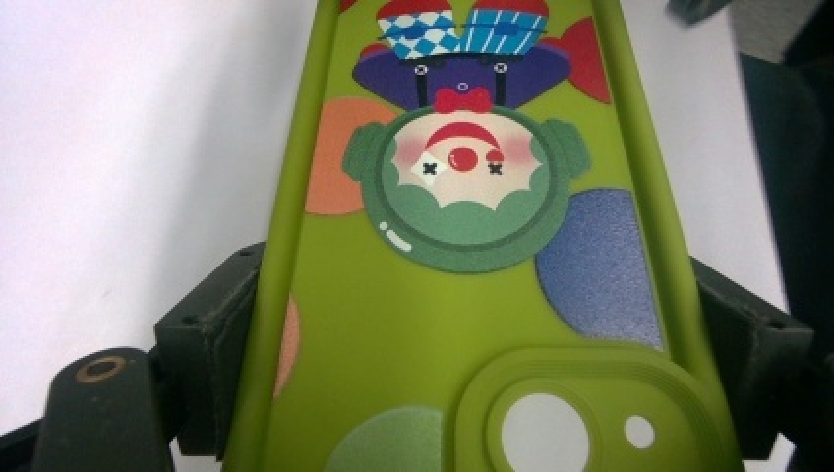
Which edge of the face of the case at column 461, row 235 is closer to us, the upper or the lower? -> lower
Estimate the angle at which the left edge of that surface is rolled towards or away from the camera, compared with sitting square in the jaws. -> away by 4 deg
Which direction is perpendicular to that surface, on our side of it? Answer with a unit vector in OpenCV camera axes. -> (-0.07, -0.39, -0.92)
